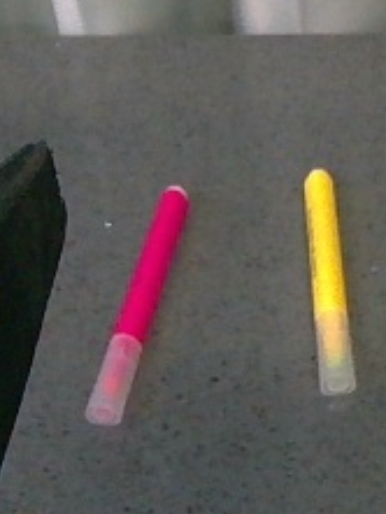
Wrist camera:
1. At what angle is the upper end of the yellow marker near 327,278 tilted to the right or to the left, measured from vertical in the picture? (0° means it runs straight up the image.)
Left by 6°.
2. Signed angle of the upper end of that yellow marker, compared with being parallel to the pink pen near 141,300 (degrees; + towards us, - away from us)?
0
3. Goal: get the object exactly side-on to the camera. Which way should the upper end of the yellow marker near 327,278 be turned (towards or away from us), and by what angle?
Turn it towards us by 40°.
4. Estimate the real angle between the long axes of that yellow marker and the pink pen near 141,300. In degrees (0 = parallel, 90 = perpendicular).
11°.
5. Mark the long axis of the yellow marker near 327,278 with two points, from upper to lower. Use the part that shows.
316,170 and 339,394
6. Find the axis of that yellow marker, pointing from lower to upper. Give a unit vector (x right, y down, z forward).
[0.02, -0.75, 0.66]
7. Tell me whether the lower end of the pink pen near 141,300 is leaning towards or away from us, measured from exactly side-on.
Towards.
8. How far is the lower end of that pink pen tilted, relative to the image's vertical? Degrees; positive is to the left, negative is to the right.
18
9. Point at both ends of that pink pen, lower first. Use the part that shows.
100,424 and 179,186
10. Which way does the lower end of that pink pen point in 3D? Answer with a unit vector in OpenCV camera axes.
[-0.21, 0.75, -0.63]
